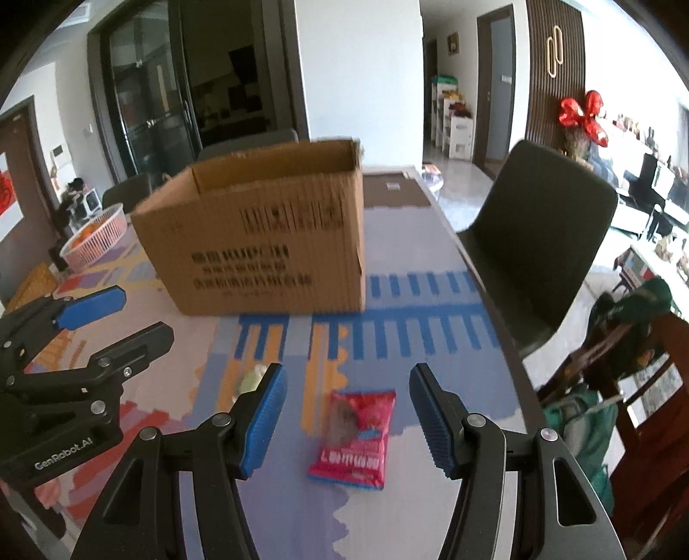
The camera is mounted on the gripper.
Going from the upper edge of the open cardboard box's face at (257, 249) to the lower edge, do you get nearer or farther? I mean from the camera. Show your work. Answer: Normal (right, down, forward): x=-0.04, y=0.68, z=-0.73
Result: farther
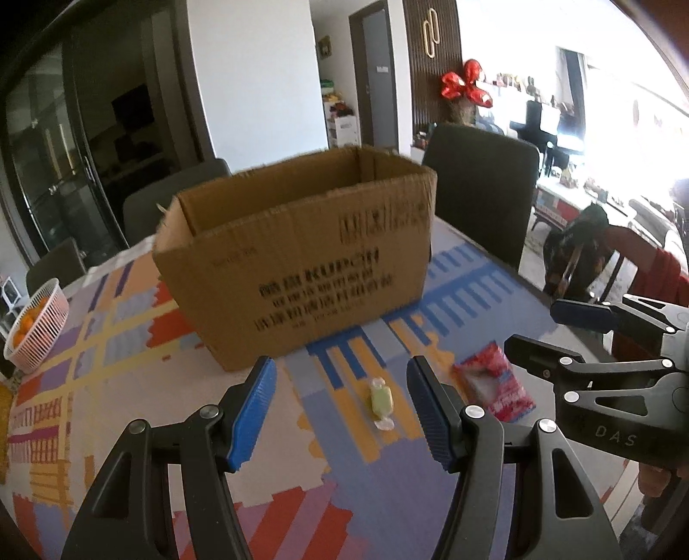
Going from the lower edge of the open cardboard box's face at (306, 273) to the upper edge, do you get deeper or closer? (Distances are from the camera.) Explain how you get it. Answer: Normal (right, down, forward): x=0.39, y=0.58, z=-0.71
Result: closer
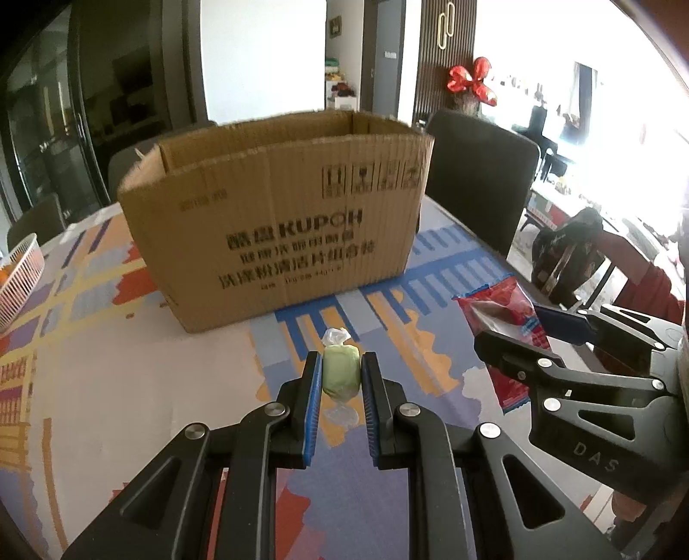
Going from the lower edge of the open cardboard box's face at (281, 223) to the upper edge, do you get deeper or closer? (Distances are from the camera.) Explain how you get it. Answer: Normal (right, down, forward): x=0.38, y=0.67, z=-0.64
Result: closer
